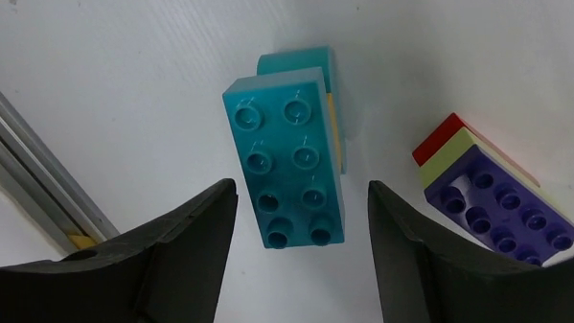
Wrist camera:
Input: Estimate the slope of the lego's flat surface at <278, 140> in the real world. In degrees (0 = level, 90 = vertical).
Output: 3°
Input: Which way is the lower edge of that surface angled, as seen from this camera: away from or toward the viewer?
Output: away
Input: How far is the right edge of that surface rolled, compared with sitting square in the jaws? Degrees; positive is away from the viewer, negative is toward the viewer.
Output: -2
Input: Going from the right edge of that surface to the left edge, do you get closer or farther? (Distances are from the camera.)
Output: farther
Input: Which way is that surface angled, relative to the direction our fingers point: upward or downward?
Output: up
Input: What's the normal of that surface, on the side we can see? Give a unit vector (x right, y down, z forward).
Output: (-0.11, 0.46, -0.88)
